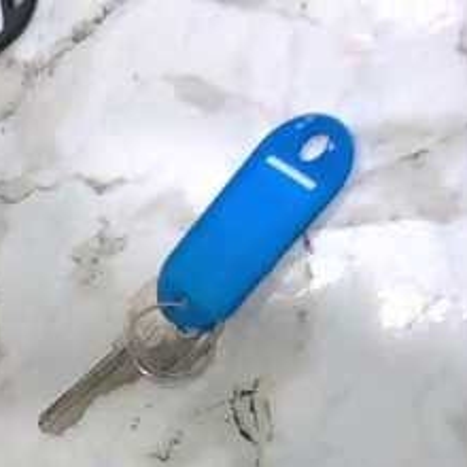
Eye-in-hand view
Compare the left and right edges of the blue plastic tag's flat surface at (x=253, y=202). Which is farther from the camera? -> The left edge.
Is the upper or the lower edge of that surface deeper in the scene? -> The upper edge.
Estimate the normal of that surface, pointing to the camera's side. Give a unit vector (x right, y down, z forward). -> [-0.43, -0.45, -0.79]
